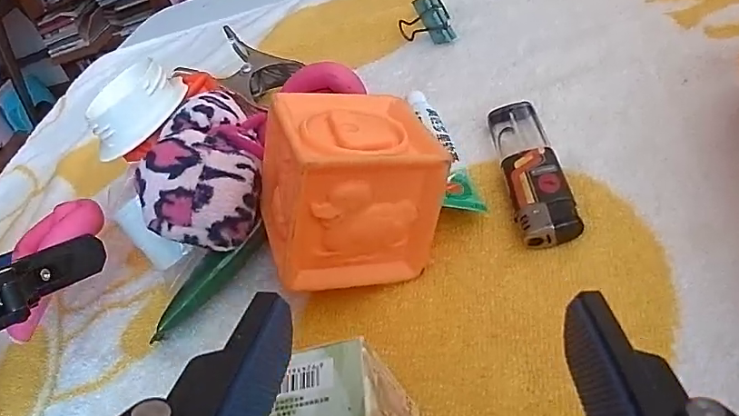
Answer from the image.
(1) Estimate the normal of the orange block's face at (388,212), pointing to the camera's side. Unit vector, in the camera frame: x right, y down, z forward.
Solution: x=0.29, y=0.55, z=-0.78
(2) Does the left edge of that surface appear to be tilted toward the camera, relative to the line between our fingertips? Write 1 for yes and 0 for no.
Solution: 1
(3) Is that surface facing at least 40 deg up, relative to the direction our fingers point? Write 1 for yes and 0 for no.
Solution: 0
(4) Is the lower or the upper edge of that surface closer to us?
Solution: Upper.
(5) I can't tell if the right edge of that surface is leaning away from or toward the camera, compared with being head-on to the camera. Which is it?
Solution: Away.
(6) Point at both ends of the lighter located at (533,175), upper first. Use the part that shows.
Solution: (506,104) and (558,247)
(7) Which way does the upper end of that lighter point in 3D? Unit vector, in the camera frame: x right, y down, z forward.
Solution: x=0.01, y=-0.65, z=0.76
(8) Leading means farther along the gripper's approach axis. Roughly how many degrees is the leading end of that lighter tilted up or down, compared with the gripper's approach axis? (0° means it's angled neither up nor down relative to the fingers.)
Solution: 21 deg up.
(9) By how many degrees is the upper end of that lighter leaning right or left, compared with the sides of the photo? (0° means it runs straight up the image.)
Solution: 20 deg left.
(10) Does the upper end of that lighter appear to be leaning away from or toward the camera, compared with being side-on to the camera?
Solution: Away.
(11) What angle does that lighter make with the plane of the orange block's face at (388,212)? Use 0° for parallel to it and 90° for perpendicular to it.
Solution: 71 deg.
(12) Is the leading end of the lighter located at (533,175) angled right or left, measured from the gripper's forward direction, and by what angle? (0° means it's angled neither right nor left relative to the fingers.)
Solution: 4 deg left.
